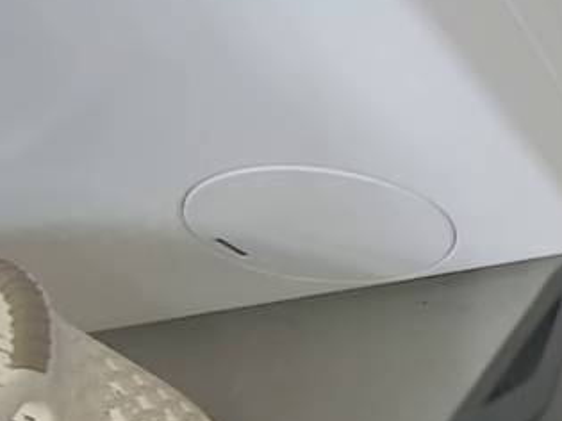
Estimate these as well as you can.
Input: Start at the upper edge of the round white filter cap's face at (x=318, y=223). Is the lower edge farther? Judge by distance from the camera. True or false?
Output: true
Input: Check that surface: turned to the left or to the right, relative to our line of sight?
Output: left
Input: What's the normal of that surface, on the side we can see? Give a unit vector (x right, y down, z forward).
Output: [-0.17, 0.88, -0.44]
